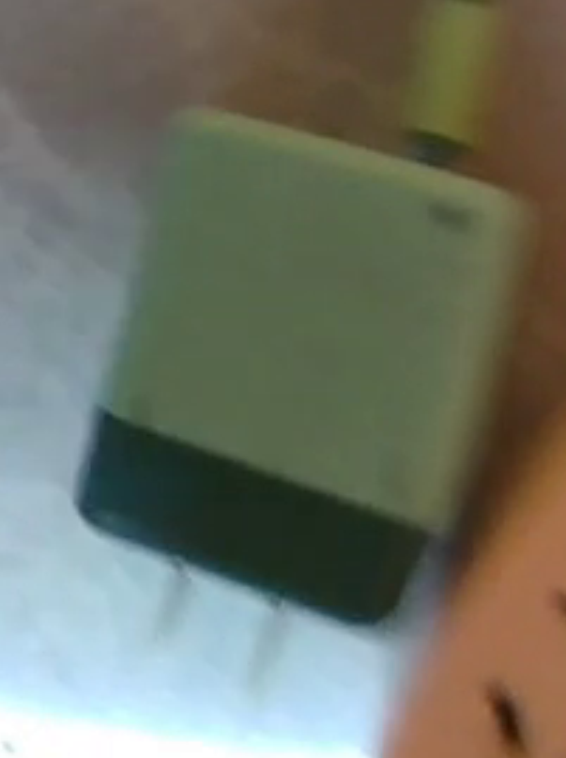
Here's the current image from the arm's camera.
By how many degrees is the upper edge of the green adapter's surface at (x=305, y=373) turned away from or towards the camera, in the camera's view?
towards by 5°
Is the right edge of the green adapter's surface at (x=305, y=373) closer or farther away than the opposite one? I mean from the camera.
closer
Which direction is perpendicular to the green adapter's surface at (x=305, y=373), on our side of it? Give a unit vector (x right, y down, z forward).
(-0.20, 0.10, -0.97)
